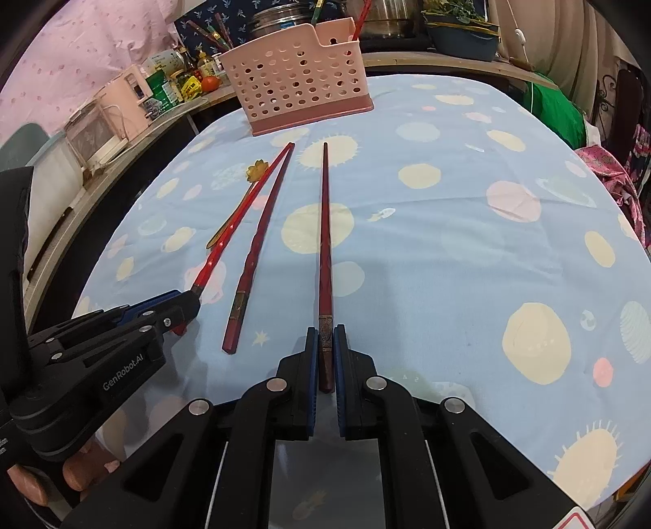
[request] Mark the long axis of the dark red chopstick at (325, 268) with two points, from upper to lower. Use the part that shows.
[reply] (325, 143) and (326, 393)
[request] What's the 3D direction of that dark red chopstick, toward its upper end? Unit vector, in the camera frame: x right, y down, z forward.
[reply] [0.00, -0.79, 0.61]
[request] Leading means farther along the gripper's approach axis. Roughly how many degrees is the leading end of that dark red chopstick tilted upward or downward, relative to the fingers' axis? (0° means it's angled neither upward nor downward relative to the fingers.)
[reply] Up by 39°
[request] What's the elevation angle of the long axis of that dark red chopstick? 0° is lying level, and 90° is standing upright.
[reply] 1°
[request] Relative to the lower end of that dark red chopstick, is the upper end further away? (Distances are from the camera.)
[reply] Yes
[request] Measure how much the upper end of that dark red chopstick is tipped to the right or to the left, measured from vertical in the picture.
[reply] 0°
